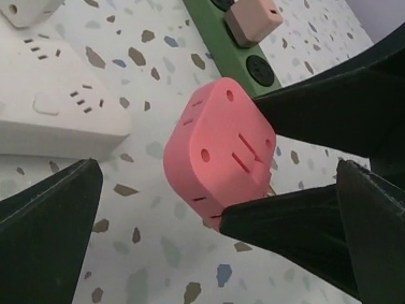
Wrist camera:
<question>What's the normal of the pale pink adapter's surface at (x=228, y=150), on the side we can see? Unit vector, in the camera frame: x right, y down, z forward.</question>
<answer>[0.73, -0.24, -0.64]</answer>
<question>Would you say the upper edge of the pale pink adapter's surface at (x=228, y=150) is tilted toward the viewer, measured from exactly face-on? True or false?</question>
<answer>False.</answer>
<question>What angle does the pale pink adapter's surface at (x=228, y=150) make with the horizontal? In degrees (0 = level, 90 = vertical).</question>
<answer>13°.</answer>
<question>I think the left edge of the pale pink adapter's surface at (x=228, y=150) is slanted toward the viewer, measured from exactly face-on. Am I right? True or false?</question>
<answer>True.</answer>
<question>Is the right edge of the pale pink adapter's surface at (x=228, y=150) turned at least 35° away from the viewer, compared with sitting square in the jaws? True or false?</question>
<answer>True.</answer>
